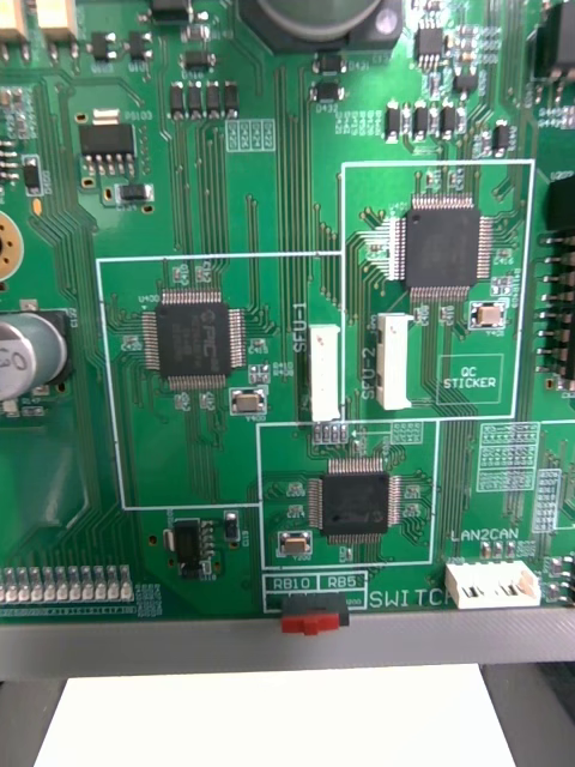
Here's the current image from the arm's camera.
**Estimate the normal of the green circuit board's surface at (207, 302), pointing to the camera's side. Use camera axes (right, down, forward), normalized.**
(0.03, 0.22, -0.98)

